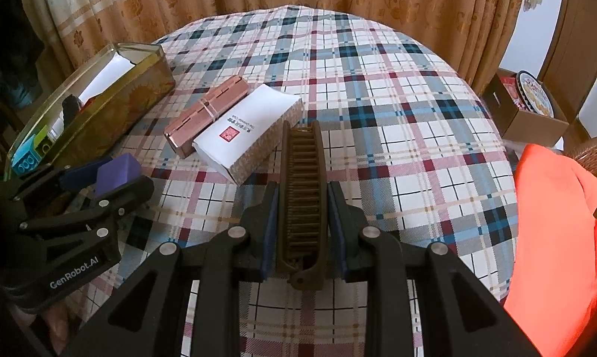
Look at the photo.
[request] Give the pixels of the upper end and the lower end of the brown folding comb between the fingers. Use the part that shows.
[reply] (302, 121) and (304, 290)
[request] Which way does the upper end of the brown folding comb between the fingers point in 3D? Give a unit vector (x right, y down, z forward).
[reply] [0.00, -0.87, 0.49]
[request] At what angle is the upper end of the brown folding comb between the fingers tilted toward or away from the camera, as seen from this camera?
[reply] Away from the camera by 26°
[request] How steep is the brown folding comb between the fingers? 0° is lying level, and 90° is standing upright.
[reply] 1°
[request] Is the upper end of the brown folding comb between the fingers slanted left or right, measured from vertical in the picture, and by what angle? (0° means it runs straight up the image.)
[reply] Left by 1°
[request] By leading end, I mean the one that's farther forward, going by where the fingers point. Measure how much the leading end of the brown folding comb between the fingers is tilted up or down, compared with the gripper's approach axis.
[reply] Up by 33°
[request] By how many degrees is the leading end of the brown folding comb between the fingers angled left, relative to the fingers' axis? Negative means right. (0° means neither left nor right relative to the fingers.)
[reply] 1
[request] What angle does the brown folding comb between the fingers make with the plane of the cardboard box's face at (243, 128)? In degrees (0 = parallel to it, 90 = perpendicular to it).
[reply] 2°
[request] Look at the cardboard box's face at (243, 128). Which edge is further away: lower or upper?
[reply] The upper edge
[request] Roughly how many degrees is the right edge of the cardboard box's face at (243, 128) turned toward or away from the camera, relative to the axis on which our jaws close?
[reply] Toward the camera by 3°
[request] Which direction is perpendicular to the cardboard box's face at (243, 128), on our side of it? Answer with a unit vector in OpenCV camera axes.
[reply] [-0.06, -0.47, -0.88]
